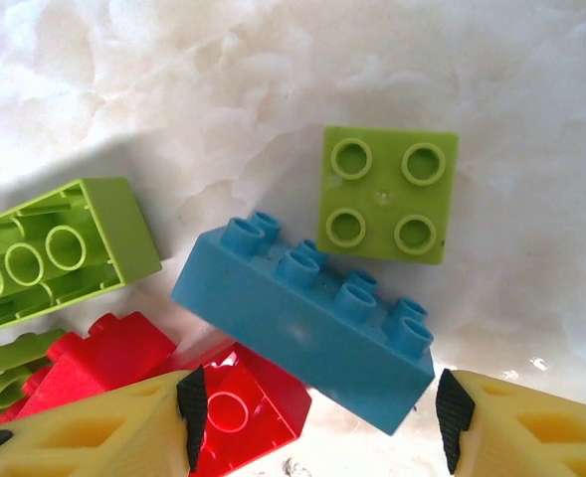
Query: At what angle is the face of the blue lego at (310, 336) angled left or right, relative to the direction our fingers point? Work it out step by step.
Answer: Normal (right, down, forward): [-0.23, 0.15, -0.96]
Fingers: [0.05, -0.42, 0.90]
Result: left by 10°
